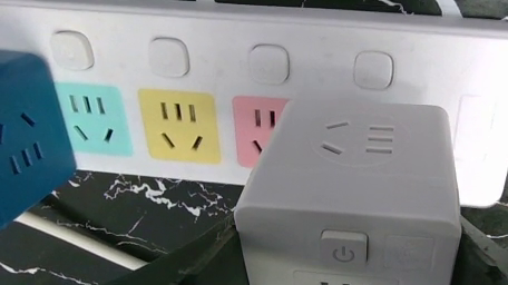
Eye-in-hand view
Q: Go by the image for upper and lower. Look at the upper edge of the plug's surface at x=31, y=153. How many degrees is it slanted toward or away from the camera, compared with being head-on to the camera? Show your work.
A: Normal (right, down, forward): (0.95, 0.08, -0.31)
Result: toward by 7°
